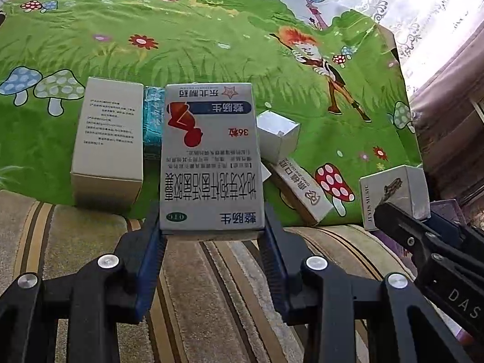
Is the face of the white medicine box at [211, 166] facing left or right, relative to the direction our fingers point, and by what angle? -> Right by 3 degrees
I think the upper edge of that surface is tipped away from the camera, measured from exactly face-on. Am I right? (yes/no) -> Yes
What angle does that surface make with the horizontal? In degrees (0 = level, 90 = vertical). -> 20 degrees
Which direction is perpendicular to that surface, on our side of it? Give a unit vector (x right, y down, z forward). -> [0.15, -0.32, -0.94]
